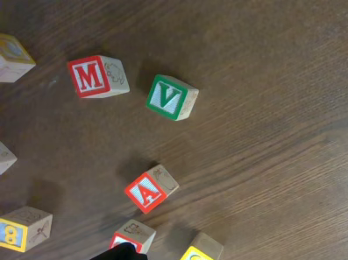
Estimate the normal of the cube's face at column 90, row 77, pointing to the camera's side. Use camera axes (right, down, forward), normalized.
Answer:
x=-0.39, y=0.13, z=-0.91
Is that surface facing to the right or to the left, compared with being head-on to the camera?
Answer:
Left
